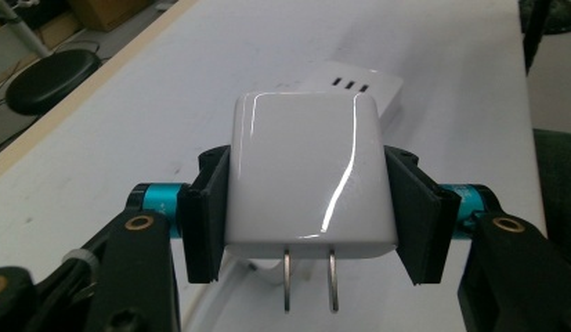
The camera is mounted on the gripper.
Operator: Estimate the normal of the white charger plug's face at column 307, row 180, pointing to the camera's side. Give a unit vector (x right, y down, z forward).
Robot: [-0.05, -0.39, -0.92]
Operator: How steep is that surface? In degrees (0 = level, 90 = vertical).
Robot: 16 degrees
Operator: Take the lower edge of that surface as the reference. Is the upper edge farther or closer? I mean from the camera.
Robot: farther
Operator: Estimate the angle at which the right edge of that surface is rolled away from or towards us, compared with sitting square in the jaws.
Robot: 4 degrees towards us
